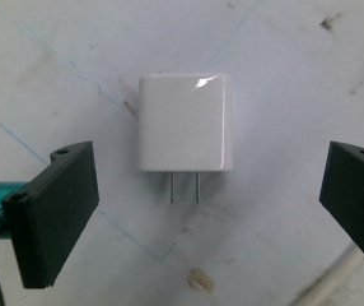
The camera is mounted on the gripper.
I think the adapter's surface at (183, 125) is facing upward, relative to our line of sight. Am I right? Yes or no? Yes
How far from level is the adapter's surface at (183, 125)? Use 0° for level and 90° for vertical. 2 deg
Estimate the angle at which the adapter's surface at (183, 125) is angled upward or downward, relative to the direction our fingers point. Upward by 23 deg
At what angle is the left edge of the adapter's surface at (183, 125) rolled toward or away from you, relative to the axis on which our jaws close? Away from me by 3 deg
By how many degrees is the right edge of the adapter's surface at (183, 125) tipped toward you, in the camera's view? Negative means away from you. 3
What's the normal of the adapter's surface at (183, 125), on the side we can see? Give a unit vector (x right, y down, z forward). x=-0.07, y=-0.08, z=-0.99
